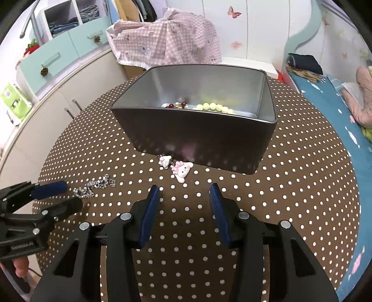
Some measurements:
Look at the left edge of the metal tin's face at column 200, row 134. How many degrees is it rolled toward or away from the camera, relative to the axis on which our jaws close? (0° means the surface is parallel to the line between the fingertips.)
away from the camera by 19°
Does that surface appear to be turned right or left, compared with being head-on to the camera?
left
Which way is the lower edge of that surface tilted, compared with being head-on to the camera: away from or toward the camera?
away from the camera
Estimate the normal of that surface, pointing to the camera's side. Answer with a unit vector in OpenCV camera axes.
(-0.32, 0.78, -0.53)
